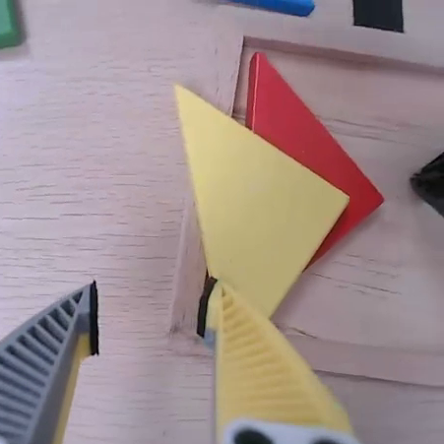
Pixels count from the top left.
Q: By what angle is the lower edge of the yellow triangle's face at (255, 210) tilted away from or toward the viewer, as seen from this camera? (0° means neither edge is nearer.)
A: Toward by 3°.
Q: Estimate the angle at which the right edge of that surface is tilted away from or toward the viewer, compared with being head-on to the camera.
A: Away by 17°.
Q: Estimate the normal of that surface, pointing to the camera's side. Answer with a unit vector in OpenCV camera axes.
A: x=0.23, y=-0.03, z=-0.97
